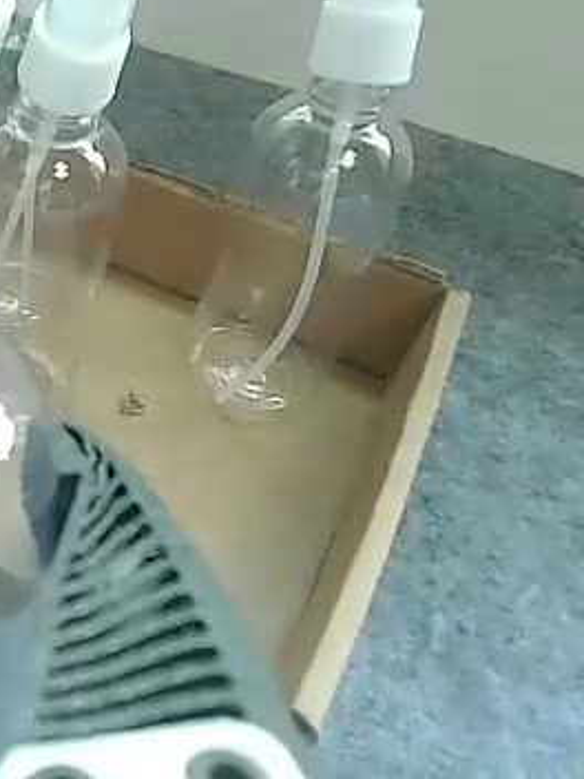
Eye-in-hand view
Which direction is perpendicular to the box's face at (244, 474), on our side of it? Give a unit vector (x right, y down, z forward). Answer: (0.28, -0.69, -0.67)
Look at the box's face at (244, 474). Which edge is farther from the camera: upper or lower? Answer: upper
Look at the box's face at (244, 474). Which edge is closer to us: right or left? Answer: left
